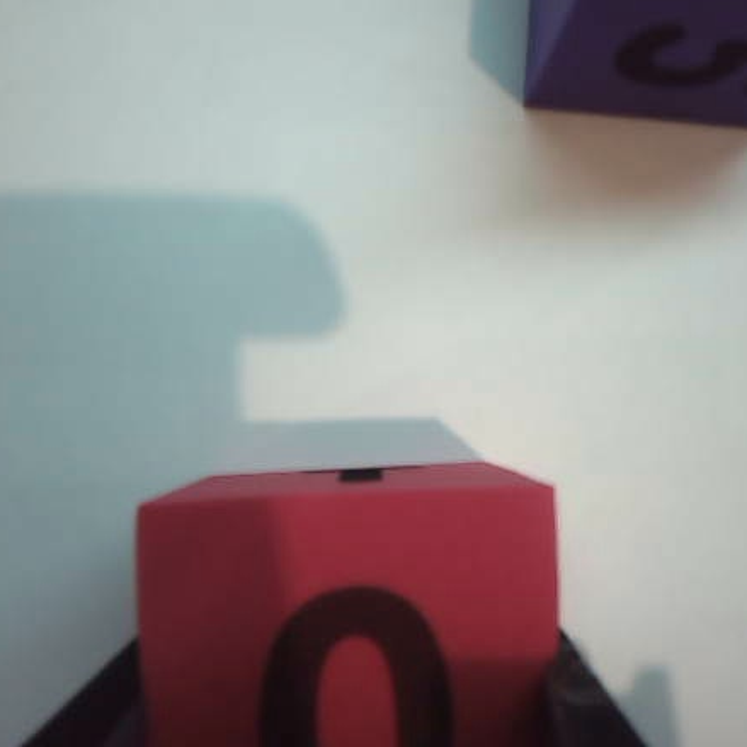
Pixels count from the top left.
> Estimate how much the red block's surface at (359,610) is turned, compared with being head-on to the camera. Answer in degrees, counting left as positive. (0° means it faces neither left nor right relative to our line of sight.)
0
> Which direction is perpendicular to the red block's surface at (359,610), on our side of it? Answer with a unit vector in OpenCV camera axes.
x=0.01, y=-0.04, z=-1.00
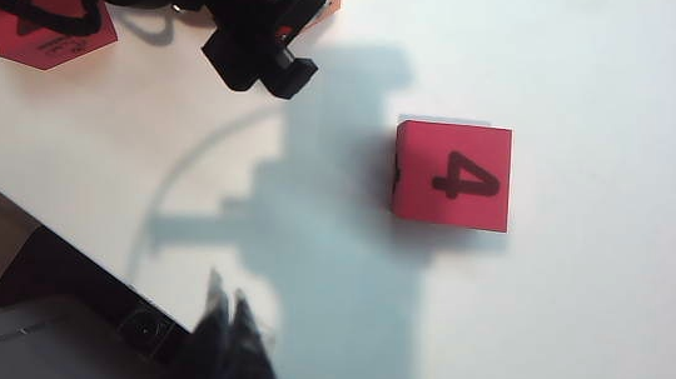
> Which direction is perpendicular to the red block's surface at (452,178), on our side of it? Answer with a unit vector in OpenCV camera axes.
x=0.00, y=0.02, z=-1.00
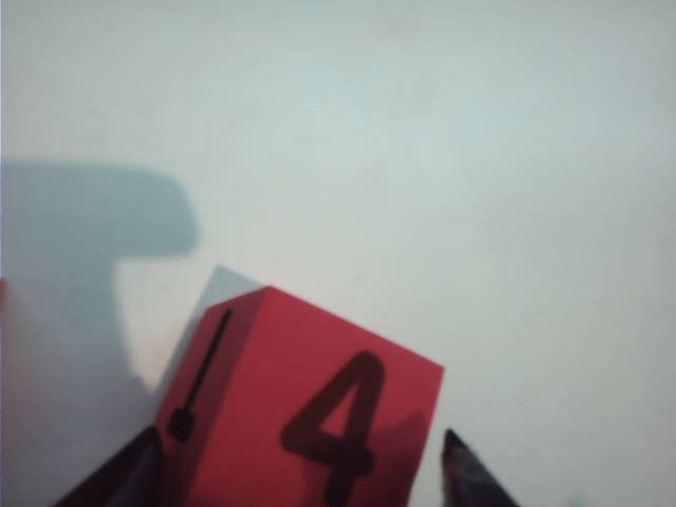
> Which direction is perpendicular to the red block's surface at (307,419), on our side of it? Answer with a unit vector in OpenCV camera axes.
x=0.39, y=-0.18, z=-0.90
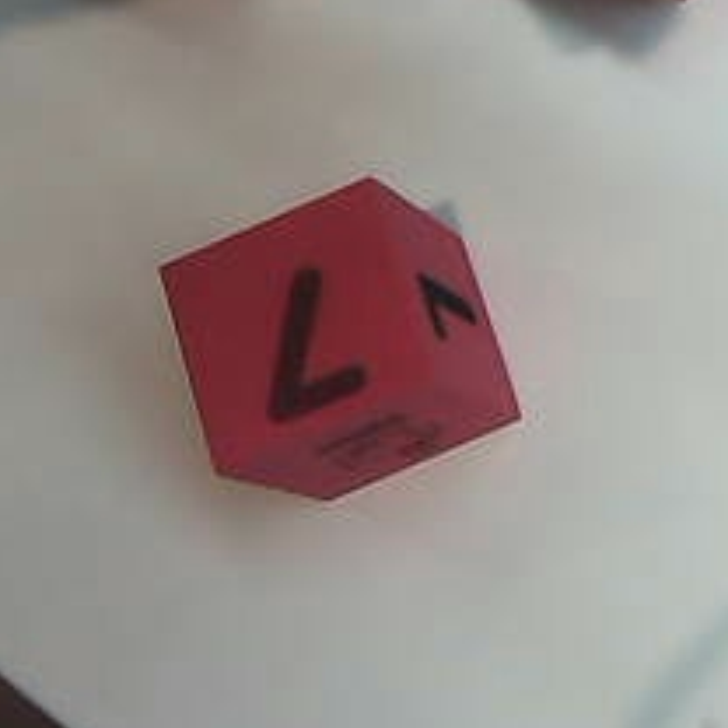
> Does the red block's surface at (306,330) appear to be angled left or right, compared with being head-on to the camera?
Left.
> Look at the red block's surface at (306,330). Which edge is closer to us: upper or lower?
Lower.
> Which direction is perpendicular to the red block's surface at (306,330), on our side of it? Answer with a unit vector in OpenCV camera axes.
x=-0.41, y=-0.21, z=-0.89
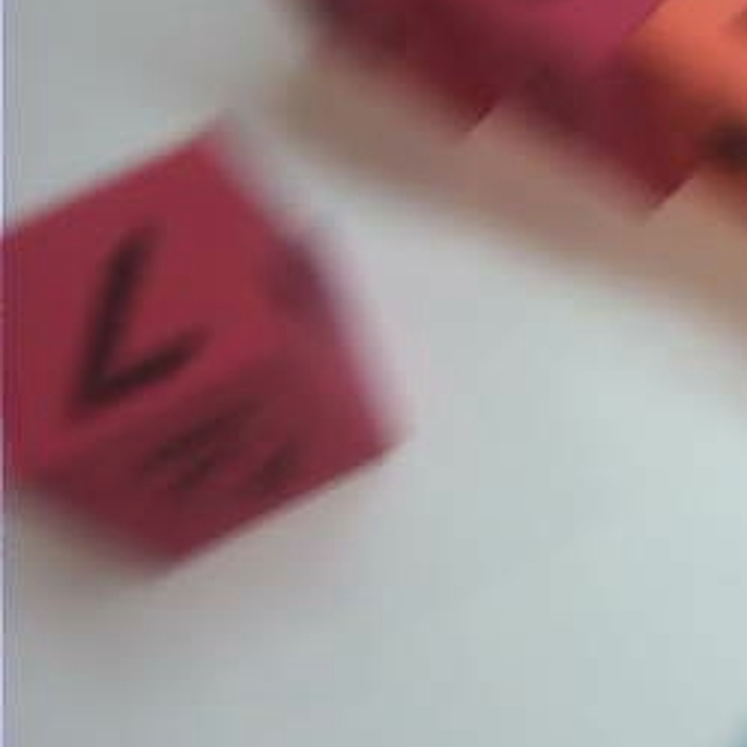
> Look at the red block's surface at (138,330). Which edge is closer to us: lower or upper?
Lower.
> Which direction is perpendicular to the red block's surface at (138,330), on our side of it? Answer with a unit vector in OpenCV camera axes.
x=-0.38, y=-0.37, z=-0.85
